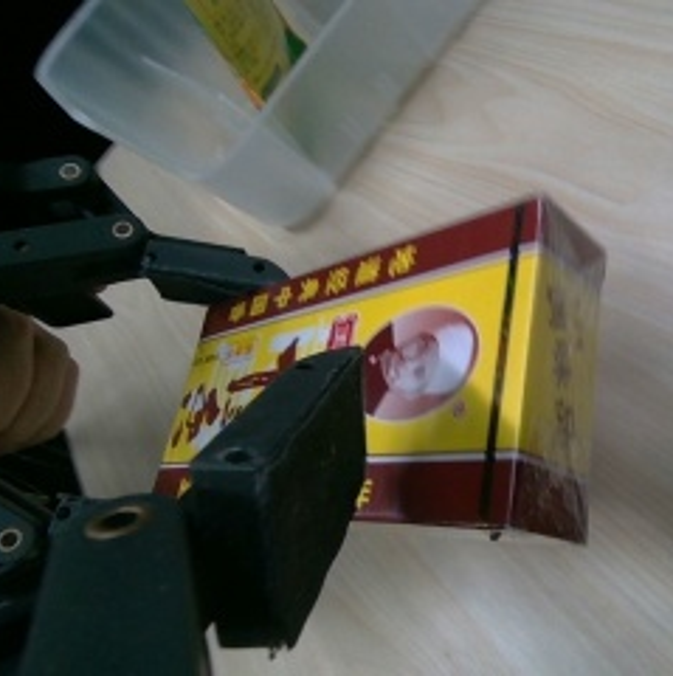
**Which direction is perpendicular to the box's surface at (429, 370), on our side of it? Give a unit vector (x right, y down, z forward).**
x=-0.75, y=-0.33, z=-0.57

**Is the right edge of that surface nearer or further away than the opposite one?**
Nearer

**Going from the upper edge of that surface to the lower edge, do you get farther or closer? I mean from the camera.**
Closer

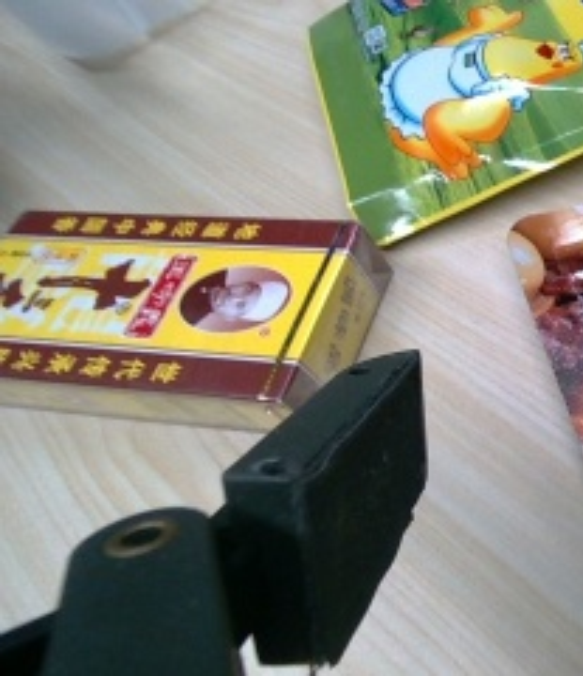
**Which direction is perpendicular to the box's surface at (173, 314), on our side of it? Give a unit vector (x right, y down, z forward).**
x=-0.48, y=-0.52, z=-0.71

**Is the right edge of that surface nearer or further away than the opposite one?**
Nearer

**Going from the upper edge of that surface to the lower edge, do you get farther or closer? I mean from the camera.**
Closer

